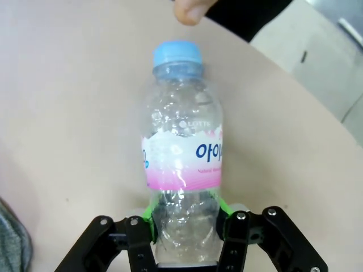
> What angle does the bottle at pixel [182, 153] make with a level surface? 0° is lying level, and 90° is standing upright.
4°
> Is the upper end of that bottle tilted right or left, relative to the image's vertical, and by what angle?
2° left
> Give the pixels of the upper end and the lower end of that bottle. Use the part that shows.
[179, 41] and [186, 265]
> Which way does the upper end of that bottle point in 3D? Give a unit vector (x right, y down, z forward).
(-0.03, -1.00, 0.09)
